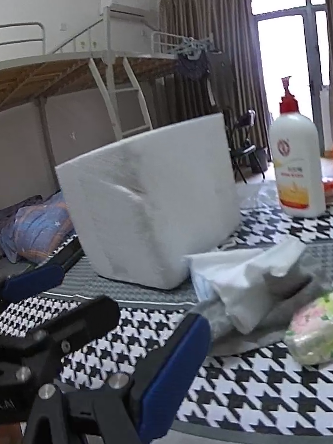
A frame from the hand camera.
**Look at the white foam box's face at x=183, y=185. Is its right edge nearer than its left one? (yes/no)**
no

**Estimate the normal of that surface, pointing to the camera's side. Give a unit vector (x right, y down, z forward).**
x=0.70, y=0.00, z=-0.72

